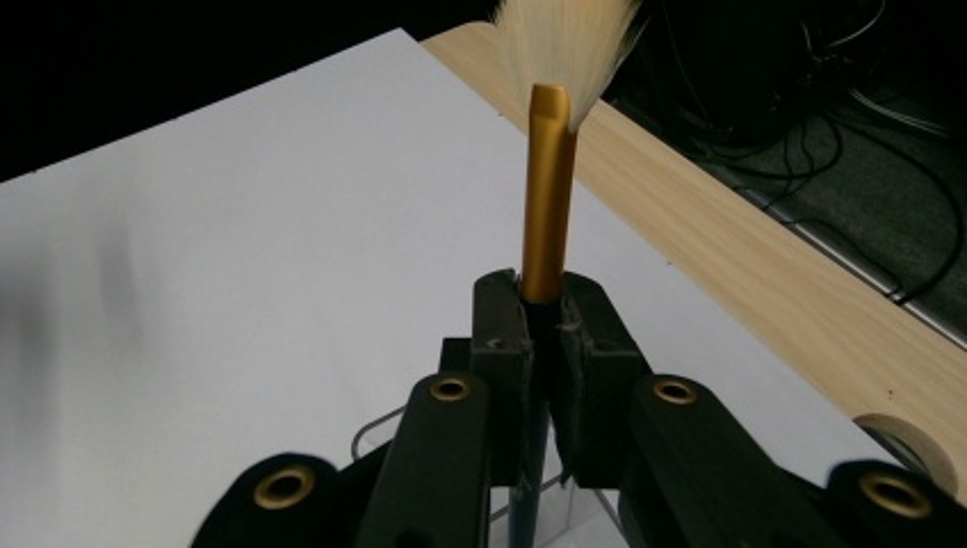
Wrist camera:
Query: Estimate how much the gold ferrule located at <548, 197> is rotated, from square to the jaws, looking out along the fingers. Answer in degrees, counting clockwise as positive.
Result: 0
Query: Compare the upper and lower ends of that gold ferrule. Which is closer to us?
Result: upper
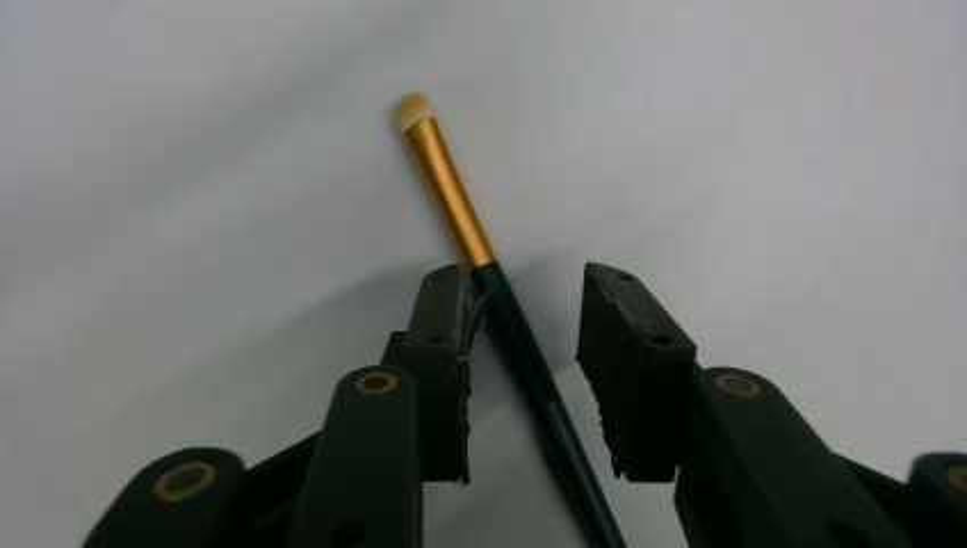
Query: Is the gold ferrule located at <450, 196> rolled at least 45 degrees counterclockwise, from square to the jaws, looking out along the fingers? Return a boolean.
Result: false
